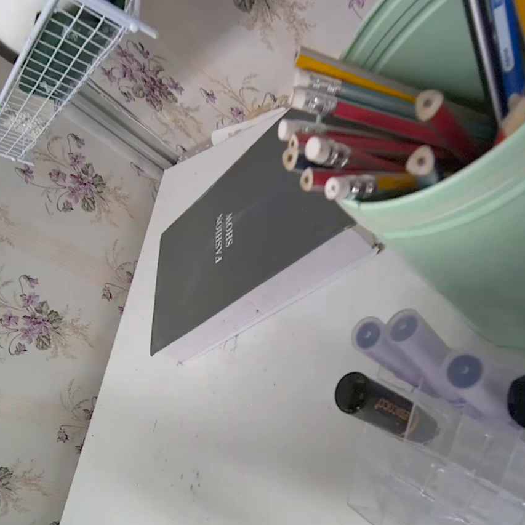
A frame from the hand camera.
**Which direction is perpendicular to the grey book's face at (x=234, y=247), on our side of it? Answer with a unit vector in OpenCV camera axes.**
(-0.68, -0.41, -0.60)

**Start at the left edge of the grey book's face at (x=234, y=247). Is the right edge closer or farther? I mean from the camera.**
Closer

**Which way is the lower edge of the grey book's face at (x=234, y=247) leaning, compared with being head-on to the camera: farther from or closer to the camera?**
Closer

